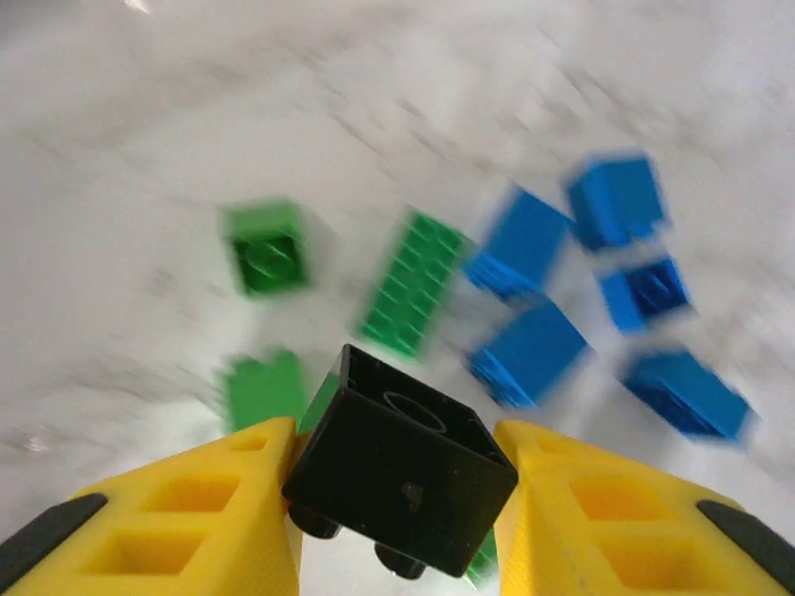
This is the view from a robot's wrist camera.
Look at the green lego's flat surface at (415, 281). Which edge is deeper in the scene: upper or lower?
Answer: upper
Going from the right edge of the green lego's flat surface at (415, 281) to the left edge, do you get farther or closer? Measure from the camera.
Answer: closer
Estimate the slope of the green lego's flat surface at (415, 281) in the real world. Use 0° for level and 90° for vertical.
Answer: 4°
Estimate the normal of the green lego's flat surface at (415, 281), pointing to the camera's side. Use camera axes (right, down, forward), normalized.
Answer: [0.24, -0.16, -0.96]
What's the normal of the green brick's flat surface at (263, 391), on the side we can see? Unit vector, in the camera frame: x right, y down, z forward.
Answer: [0.19, -0.20, -0.96]
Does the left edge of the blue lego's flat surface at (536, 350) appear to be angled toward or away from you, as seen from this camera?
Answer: toward
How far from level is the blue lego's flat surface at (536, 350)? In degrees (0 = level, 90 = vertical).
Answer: 0°
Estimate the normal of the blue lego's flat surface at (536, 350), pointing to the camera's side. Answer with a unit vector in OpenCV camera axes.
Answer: [0.18, -0.19, -0.97]
